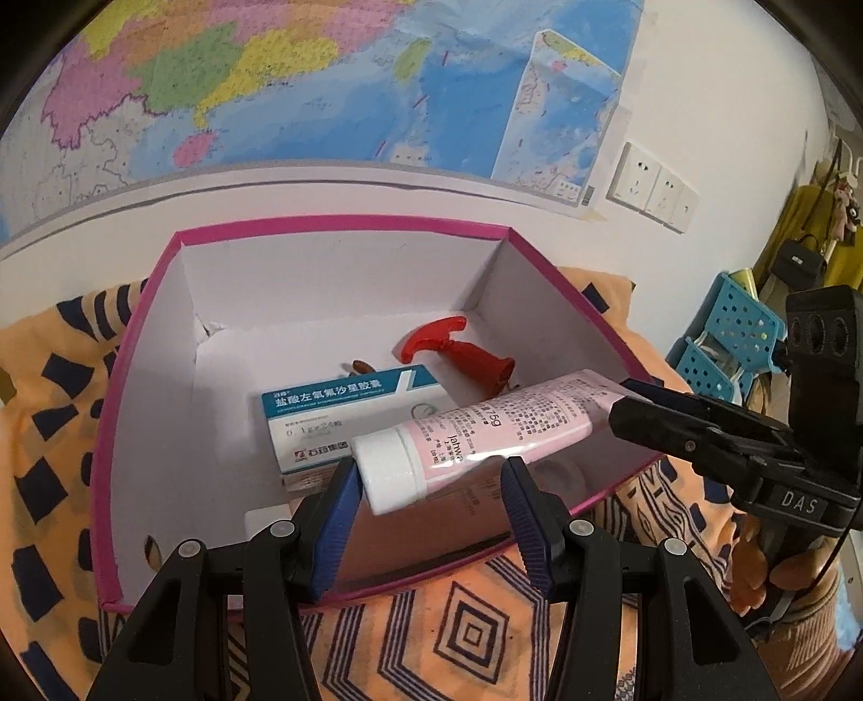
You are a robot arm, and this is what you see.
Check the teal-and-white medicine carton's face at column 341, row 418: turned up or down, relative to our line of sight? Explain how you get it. Normal (right, down, forward): x=0.22, y=-0.82, z=-0.53
Result: Up.
